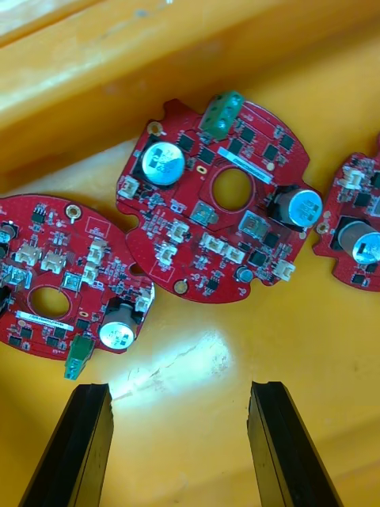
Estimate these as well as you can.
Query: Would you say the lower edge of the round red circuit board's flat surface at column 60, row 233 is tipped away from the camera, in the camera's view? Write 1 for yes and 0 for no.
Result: 1
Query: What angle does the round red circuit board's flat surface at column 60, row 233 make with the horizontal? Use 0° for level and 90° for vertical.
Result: 6°
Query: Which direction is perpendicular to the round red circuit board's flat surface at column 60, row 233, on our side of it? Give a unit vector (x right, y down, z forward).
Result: [0.09, 0.43, -0.90]
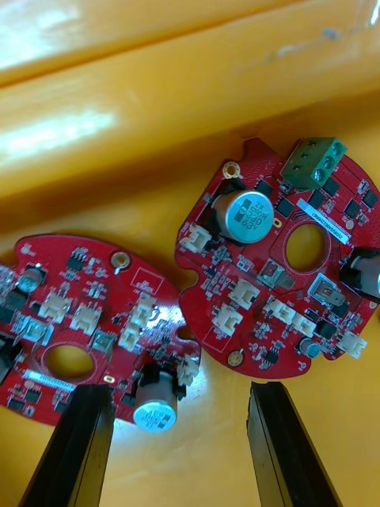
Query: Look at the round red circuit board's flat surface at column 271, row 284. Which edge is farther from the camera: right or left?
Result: The right edge
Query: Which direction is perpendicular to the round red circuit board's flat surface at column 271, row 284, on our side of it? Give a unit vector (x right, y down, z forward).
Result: [0.23, 0.19, -0.95]
